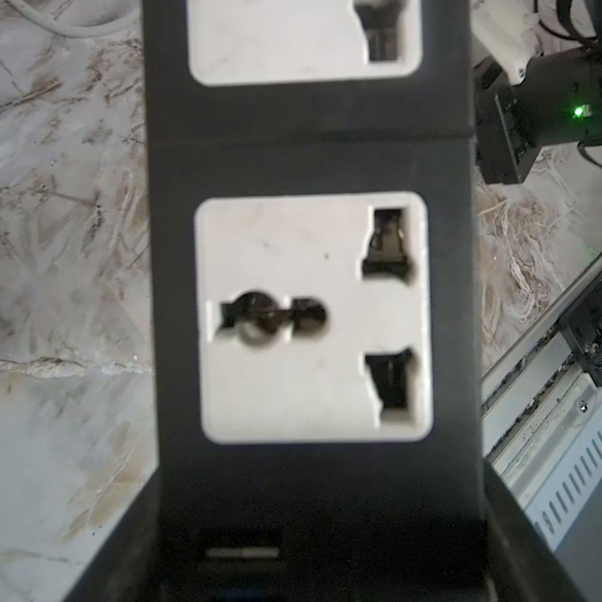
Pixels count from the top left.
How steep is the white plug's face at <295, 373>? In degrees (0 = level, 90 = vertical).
36 degrees

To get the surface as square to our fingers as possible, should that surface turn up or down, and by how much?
turn it 25 degrees down

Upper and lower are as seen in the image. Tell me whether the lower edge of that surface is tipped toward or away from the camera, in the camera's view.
away from the camera

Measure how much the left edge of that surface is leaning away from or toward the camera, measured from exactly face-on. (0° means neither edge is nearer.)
5 degrees away from the camera

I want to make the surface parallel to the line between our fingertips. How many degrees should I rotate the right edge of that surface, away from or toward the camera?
turn it 1 degree away from the camera

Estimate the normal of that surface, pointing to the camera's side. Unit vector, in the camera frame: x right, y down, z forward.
x=-0.07, y=0.21, z=-0.97

